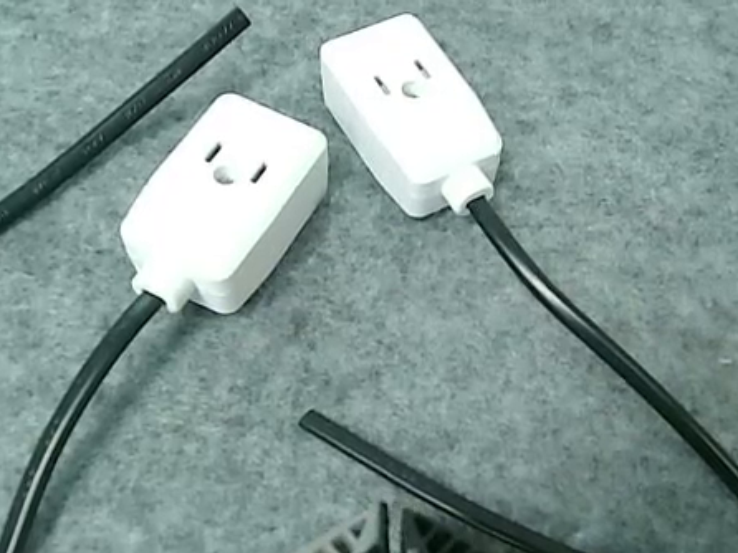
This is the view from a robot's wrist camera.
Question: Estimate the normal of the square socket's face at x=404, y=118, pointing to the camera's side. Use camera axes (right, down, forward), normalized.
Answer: [-0.01, -0.48, -0.88]

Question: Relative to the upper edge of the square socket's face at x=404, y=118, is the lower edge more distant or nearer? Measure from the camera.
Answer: nearer

